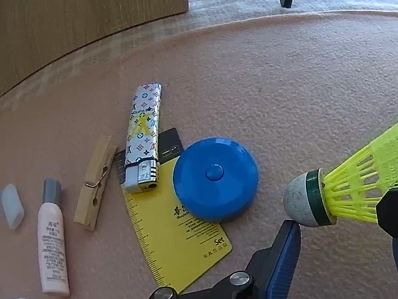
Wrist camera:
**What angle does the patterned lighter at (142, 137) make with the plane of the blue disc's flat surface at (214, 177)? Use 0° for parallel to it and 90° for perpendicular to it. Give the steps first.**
Ends: upper (149, 82); lower (141, 192)
Axis, lower to upper (right, down, forward): (-0.08, -0.82, 0.56)
Other normal: (-0.11, -0.53, -0.84)
Result: 1°

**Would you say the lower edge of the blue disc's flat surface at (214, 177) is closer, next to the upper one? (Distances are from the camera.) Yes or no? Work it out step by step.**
Normal (right, down, forward): (-0.11, -0.53, -0.84)
Result: Yes

